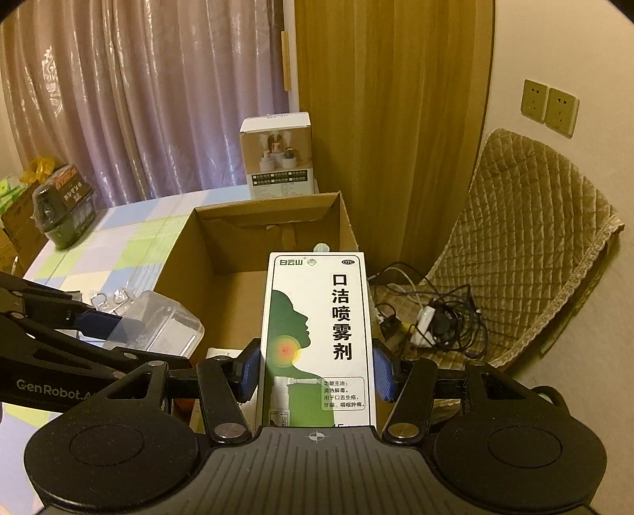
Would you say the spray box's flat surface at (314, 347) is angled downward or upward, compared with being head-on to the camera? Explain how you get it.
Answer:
Normal (right, down, forward): [-0.02, -0.60, -0.80]
Result: Up
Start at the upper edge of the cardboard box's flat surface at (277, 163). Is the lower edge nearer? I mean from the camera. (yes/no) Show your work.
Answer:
Normal (right, down, forward): [0.09, 0.64, -0.77]
Result: No
